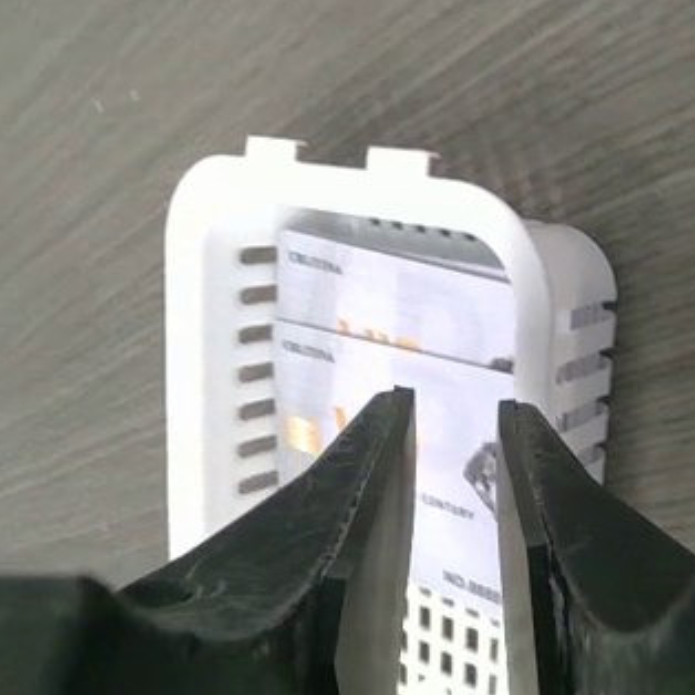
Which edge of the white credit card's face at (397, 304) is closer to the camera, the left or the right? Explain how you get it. Normal (right, down, forward): x=-0.71, y=0.19, z=-0.67
Result: the right edge
